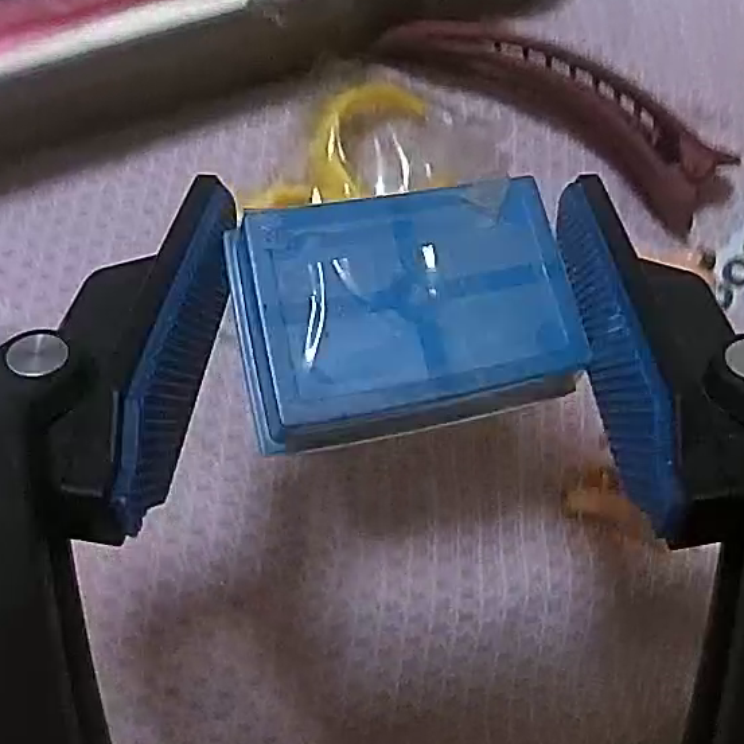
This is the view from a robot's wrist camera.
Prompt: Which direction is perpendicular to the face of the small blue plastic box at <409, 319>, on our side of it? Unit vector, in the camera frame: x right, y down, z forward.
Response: (0.09, -0.25, -0.96)

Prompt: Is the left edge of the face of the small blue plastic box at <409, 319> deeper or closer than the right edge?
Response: Closer

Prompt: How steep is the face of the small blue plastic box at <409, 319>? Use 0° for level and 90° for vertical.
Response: 4°

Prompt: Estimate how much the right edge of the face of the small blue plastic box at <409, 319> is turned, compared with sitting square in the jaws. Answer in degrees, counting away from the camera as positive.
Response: 6

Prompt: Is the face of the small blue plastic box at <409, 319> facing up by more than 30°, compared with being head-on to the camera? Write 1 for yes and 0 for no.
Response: 0

